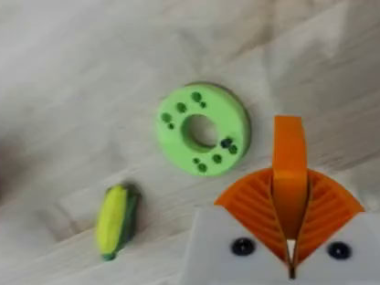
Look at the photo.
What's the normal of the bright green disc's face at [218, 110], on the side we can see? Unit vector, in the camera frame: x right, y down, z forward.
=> (-0.41, 0.30, -0.86)
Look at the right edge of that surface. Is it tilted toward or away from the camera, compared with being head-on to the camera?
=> Toward.
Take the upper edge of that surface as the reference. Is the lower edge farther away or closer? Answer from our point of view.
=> Farther away.
